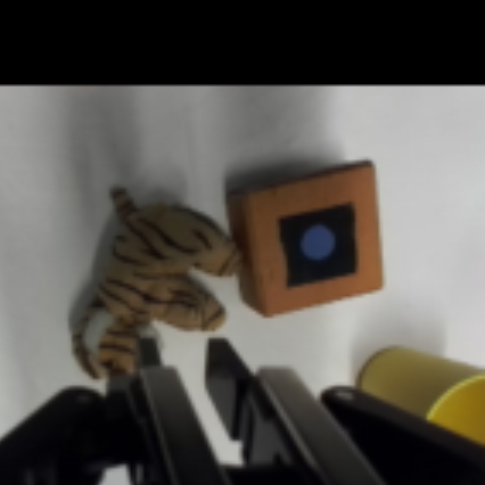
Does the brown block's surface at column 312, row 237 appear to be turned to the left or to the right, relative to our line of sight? Right.
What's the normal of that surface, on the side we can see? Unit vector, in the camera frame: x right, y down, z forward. x=0.36, y=0.08, z=-0.93
